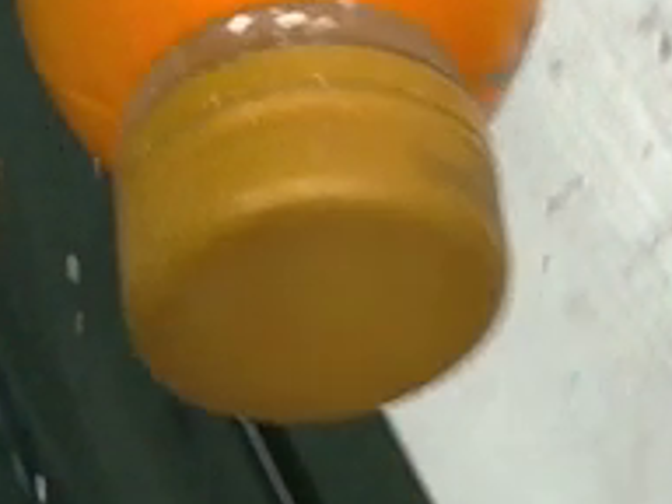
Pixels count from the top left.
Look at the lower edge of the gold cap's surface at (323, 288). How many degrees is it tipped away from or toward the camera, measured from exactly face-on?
Away by 42°.

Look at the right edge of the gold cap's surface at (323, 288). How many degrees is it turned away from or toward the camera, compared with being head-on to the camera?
Away by 8°.

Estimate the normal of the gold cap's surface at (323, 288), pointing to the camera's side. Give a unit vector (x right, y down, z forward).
x=0.10, y=0.64, z=-0.76

